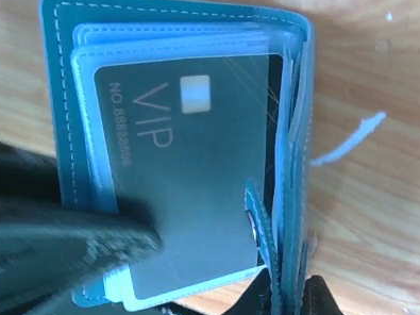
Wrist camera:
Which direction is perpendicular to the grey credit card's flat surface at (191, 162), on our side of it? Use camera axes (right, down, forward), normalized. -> (0.24, 0.42, -0.88)
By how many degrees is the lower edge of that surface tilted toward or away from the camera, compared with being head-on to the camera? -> away by 26 degrees
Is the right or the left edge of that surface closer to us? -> left
